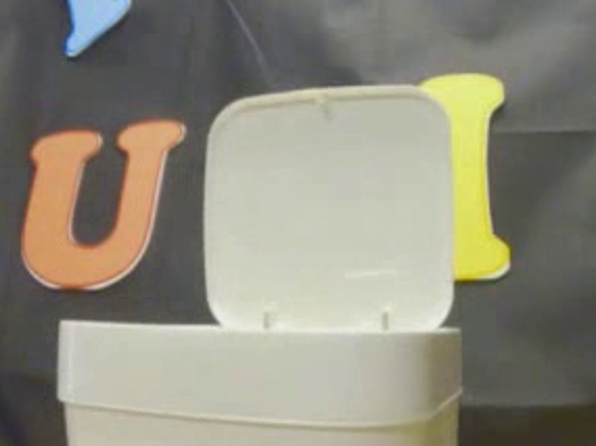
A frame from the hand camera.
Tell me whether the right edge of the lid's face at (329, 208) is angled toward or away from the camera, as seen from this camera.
toward

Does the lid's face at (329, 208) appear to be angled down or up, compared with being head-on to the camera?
up

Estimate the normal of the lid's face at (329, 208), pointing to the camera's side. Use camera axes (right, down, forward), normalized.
x=-0.34, y=-0.12, z=-0.93

